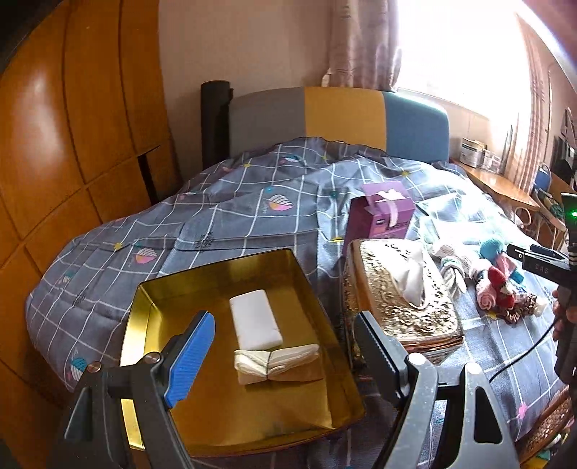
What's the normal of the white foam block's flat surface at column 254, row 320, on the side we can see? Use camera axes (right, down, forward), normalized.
(-0.05, -0.81, -0.58)
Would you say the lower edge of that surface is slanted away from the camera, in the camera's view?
no
